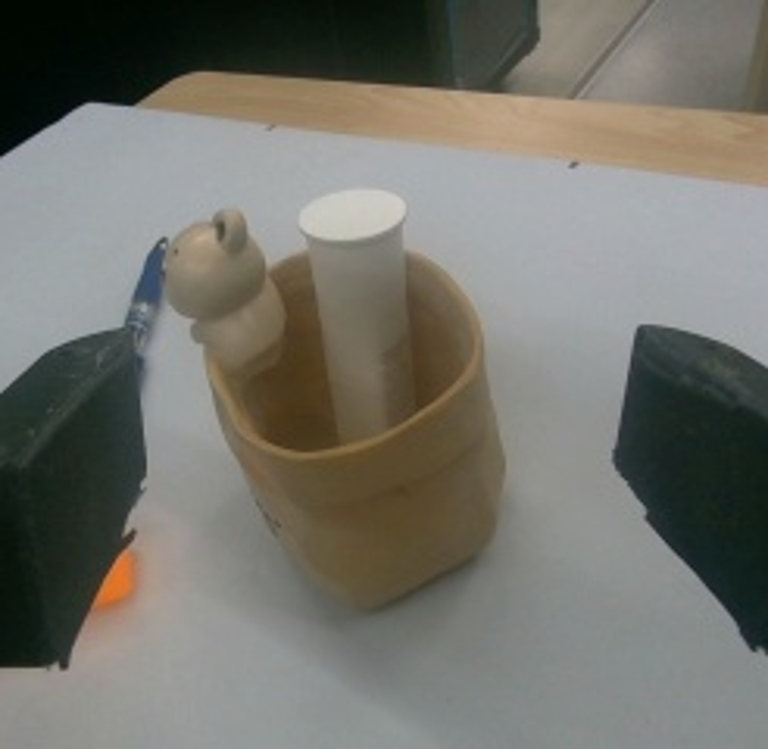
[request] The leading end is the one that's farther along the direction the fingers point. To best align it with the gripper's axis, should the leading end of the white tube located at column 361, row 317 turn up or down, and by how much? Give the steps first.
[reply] Ends: lower column 374, row 439; upper column 349, row 193
Axis, upper to lower (right, down, forward): x=0.06, y=0.75, z=0.66
Fingers: x=-0.07, y=-0.31, z=0.95
Result: Turn it up by 67°
